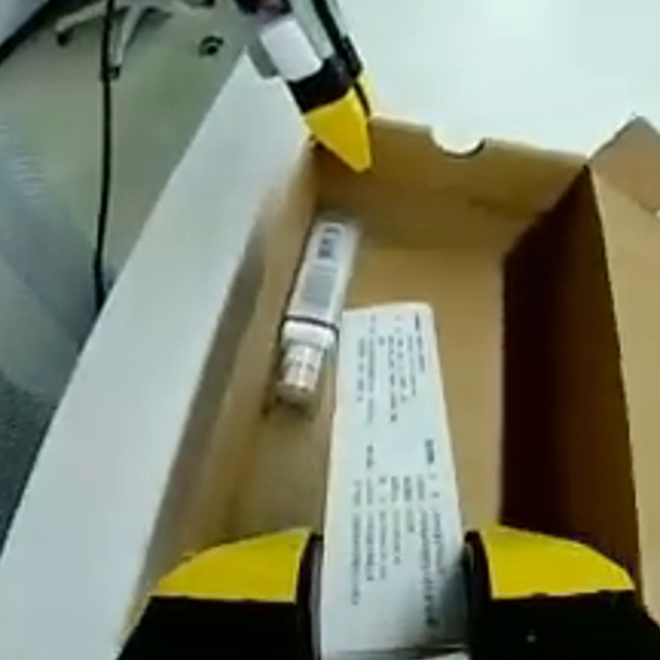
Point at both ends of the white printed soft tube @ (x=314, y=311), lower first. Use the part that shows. (x=289, y=405) and (x=341, y=217)
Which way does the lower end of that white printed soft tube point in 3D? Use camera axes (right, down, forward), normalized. [-0.21, 0.83, -0.51]
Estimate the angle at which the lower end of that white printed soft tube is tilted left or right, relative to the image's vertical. left by 15°
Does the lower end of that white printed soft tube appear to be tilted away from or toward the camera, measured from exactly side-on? toward
